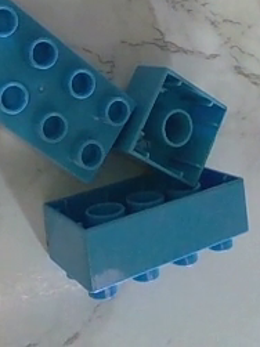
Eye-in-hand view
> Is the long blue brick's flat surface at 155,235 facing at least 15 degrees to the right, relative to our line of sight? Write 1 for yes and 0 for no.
1
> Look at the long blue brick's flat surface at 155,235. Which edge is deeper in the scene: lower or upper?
lower
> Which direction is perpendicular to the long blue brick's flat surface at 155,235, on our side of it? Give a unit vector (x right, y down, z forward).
(0.52, 0.18, -0.83)
